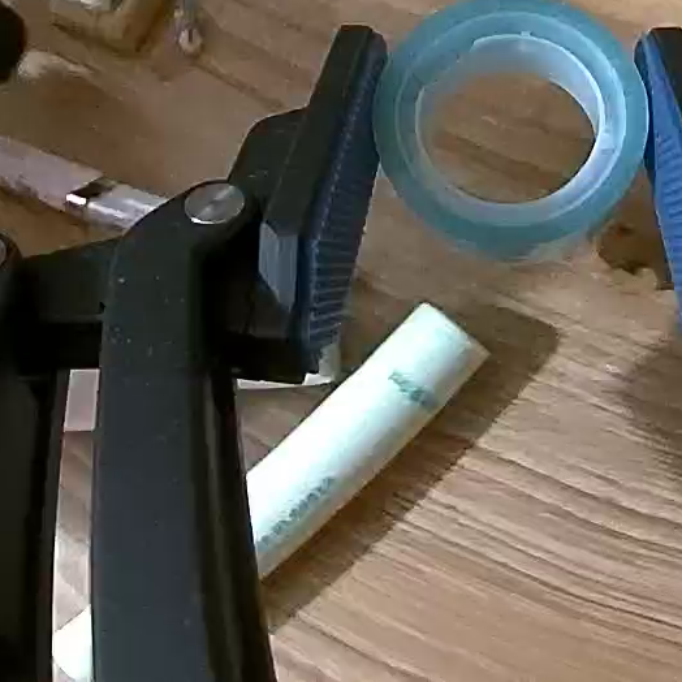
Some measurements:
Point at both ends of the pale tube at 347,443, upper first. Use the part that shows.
453,321 and 236,556
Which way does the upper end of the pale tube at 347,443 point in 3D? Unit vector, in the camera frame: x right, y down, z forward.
[0.65, -0.76, -0.03]
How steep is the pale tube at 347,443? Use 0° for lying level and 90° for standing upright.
2 degrees
